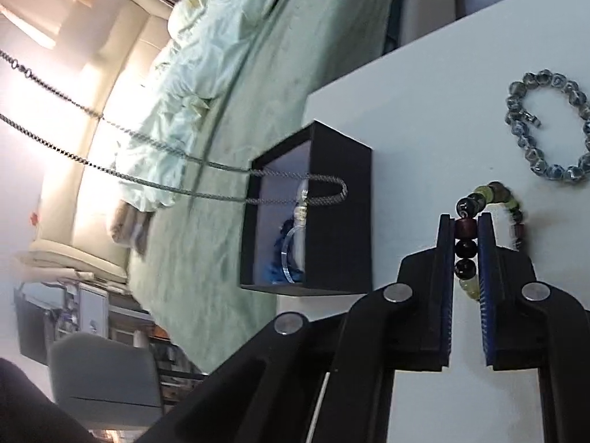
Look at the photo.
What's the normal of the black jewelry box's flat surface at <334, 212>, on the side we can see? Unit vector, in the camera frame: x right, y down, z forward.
[0.53, -0.16, -0.83]
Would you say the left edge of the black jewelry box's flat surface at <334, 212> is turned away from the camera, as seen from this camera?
No.
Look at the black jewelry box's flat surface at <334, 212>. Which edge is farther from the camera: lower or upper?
Upper.
